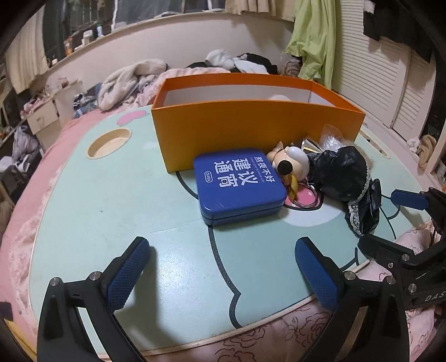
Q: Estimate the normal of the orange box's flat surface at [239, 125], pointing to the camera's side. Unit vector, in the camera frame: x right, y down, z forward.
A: (0.18, 0.70, -0.70)
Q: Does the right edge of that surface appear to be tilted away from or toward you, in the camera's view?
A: away
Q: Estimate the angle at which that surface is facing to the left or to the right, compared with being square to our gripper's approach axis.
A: right by 12°
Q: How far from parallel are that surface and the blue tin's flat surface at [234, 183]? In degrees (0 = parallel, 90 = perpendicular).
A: 86°
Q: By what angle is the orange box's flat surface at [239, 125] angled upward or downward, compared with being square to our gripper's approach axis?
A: down by 32°
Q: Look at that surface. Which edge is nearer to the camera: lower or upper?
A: upper
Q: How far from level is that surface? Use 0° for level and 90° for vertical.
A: 89°
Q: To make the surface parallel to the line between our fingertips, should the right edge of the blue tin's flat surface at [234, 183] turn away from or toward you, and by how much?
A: turn it away from me by 1°
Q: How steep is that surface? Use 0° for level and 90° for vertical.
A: 2°
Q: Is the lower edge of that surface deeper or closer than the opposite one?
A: closer
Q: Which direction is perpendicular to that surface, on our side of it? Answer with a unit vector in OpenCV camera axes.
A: (0.00, -0.66, -0.75)
